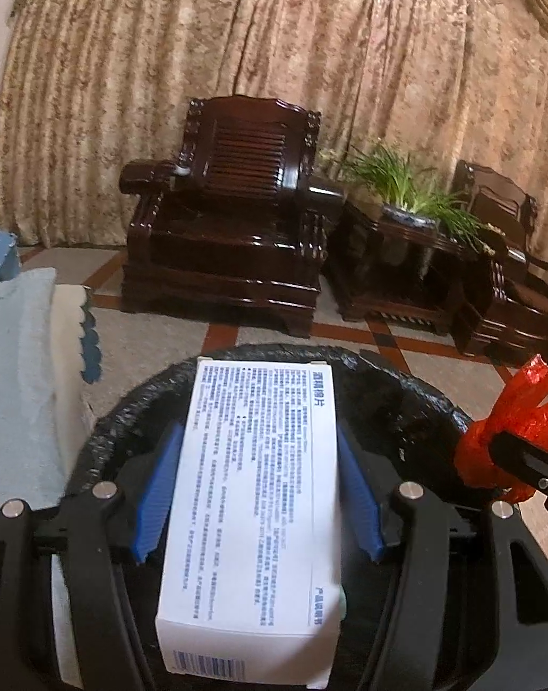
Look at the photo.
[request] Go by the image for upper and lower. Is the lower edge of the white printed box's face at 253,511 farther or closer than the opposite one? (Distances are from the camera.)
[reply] closer
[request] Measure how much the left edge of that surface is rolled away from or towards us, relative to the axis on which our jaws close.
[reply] away from us by 2 degrees
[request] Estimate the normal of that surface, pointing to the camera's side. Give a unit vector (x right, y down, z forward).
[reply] (0.01, -0.68, -0.73)
